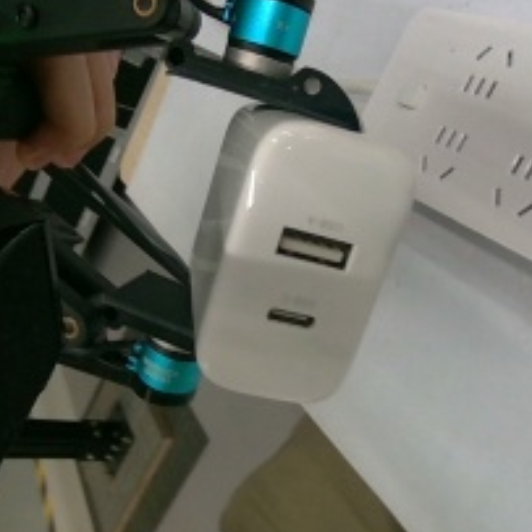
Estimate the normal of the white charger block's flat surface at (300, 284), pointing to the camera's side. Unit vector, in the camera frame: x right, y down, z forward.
[0.09, 0.32, -0.94]
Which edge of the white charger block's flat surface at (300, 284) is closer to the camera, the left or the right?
left
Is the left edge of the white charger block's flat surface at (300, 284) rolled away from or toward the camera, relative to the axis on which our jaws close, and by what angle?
toward by 3 degrees
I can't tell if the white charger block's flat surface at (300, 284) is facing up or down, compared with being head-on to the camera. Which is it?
down
